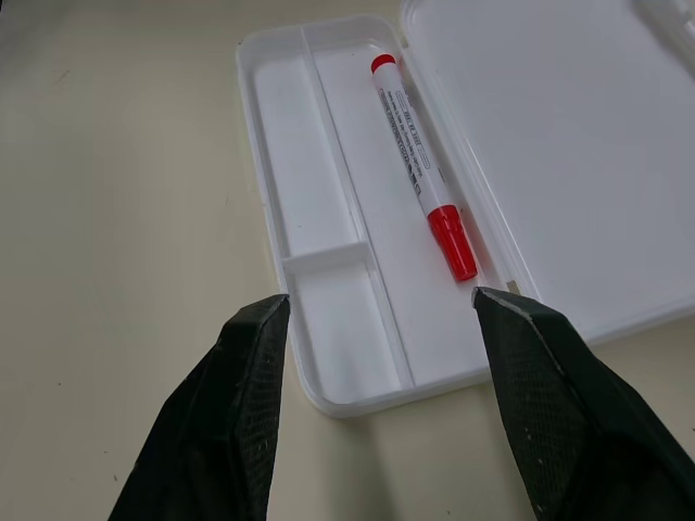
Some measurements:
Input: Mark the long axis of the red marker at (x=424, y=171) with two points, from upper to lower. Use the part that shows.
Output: (x=376, y=57) and (x=468, y=279)
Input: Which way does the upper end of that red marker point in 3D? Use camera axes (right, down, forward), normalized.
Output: x=-0.27, y=-0.89, z=0.37
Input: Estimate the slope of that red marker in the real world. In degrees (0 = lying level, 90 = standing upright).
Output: 0°
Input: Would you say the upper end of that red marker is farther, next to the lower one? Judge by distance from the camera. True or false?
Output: true
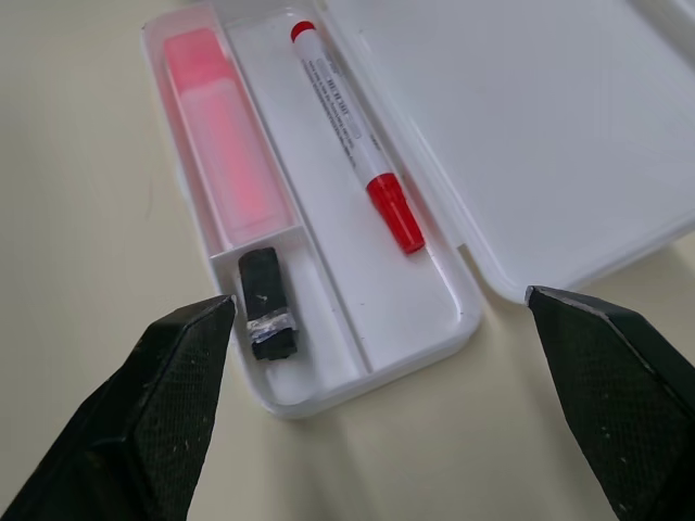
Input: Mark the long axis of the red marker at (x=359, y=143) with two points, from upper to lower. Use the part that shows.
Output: (x=296, y=24) and (x=415, y=251)
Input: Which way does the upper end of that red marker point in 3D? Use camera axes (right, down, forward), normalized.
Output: x=-0.39, y=-0.86, z=0.32
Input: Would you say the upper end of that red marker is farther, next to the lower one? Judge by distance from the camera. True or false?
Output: true
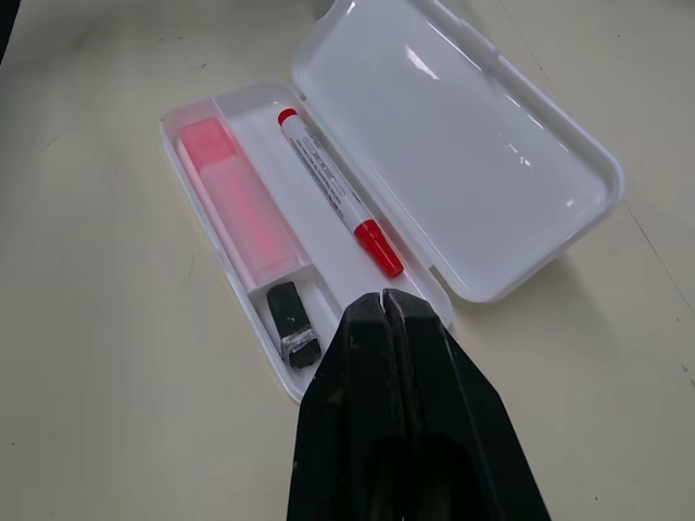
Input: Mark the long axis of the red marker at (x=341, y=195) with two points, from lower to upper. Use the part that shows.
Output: (x=396, y=276) and (x=283, y=110)
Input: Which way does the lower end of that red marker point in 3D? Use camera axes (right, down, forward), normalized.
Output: x=0.50, y=0.79, z=-0.36
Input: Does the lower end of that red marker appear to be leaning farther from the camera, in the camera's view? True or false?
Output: false
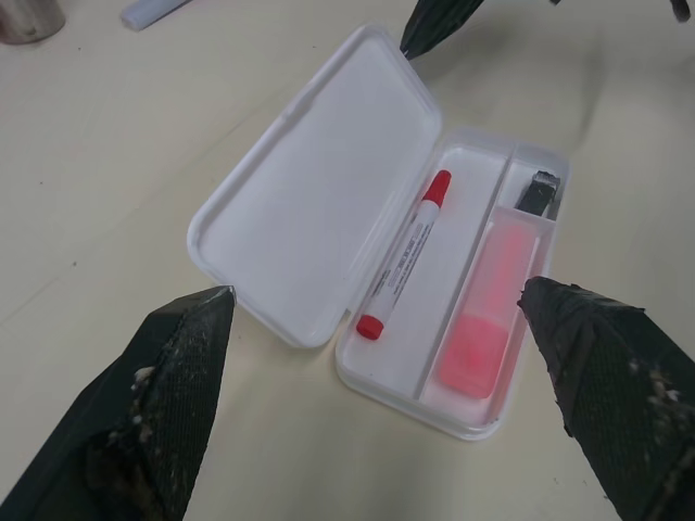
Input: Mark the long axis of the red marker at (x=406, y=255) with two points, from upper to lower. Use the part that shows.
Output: (x=447, y=171) and (x=365, y=337)
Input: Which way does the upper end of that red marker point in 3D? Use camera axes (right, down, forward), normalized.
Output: x=0.44, y=-0.76, z=0.47
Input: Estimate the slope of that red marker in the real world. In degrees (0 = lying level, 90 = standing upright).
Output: 0°
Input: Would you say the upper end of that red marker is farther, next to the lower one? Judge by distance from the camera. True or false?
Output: true
